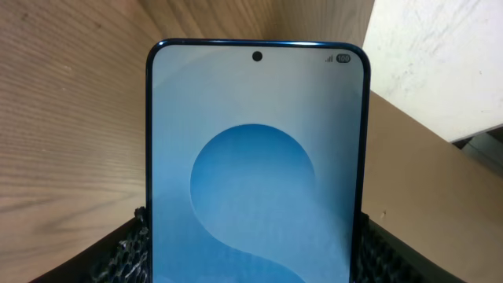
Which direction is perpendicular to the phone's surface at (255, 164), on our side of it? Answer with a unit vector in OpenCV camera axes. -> (0.00, 0.06, -1.00)
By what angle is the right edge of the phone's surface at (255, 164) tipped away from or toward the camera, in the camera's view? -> 1 deg away
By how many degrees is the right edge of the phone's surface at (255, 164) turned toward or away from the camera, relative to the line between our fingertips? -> 0 deg
